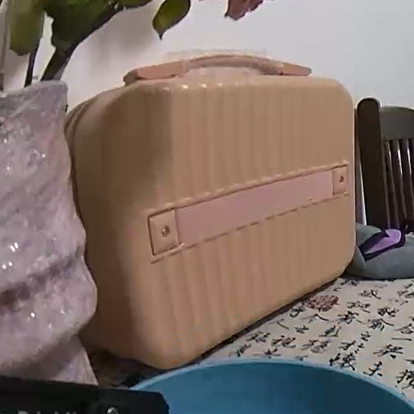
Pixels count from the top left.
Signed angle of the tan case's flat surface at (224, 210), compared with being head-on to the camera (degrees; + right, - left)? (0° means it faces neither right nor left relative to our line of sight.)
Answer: 42
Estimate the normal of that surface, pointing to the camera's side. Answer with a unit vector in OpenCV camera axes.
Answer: [0.64, 0.03, -0.77]
